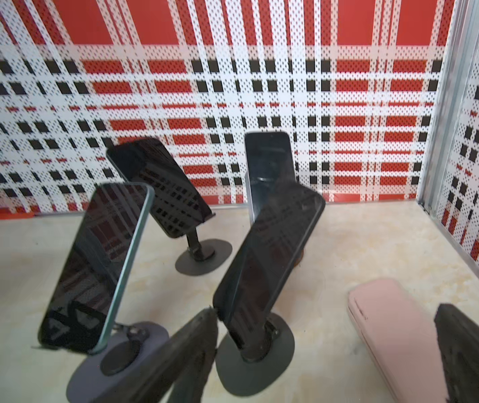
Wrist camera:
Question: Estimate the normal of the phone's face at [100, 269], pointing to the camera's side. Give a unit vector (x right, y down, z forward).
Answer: x=-0.44, y=-0.31, z=-0.84

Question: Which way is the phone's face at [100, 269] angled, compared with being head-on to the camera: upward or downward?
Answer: Upward

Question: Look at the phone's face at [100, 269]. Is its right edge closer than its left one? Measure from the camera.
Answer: Yes

